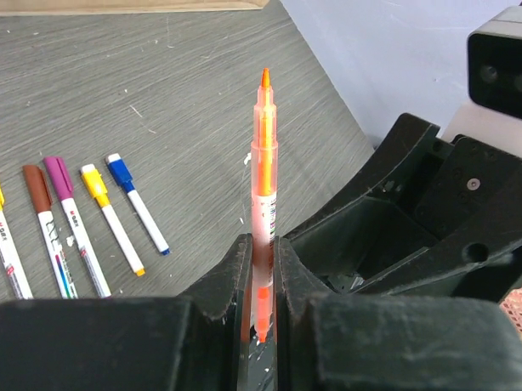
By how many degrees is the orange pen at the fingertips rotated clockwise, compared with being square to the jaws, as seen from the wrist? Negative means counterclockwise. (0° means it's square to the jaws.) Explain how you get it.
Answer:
Ends: upper [266, 68]; lower [262, 341]
Axis, lower to upper (right, down, forward): x=0.01, y=-0.89, z=-0.45
Fingers: x=0.01, y=-0.75, z=0.66
Result: 0
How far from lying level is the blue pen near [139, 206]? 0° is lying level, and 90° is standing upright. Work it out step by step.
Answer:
Ends: upper [110, 155]; lower [167, 254]
Axis, lower to upper (right, down, forward): x=-0.47, y=-0.88, z=-0.08
Up: x=0.60, y=-0.29, z=-0.75
Result: 2 deg.
